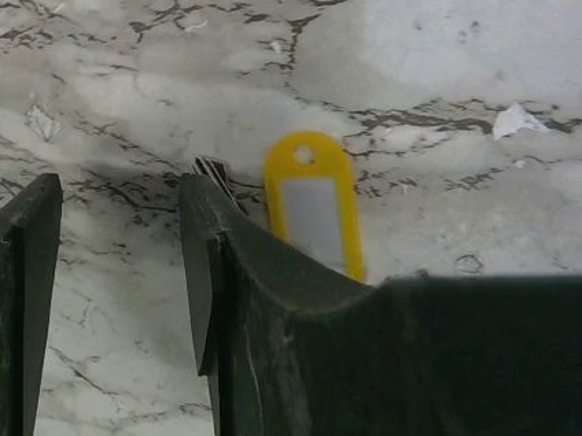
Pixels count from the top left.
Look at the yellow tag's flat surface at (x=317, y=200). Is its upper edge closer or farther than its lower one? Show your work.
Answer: Normal (right, down, forward): x=-0.09, y=0.40, z=-0.91
Result: Closer.
